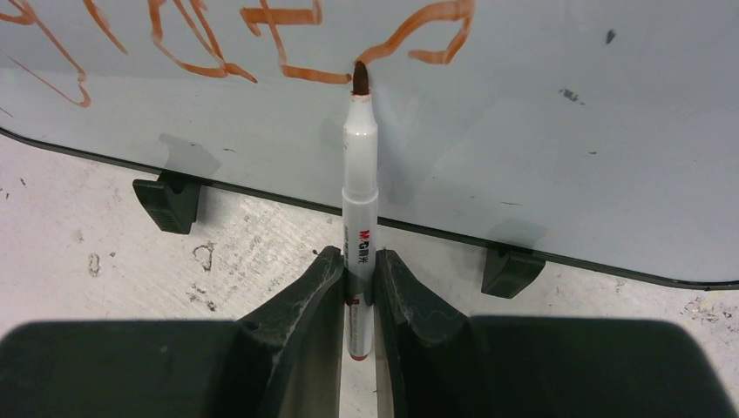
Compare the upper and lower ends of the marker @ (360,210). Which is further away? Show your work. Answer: Ends: upper (360,61); lower (359,360)
Axis, lower to upper (right, down, forward): (0.02, -0.78, -0.62)
Result: The lower end.
